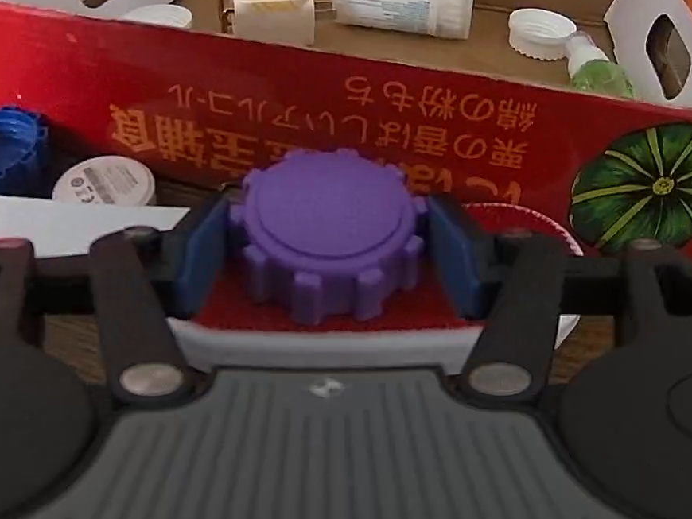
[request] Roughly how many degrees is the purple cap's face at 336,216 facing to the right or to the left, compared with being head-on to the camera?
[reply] Left by 1°
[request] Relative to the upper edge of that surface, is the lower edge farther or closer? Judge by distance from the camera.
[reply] Closer
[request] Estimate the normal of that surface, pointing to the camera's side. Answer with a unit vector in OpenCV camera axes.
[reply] x=0.00, y=-0.58, z=-0.82
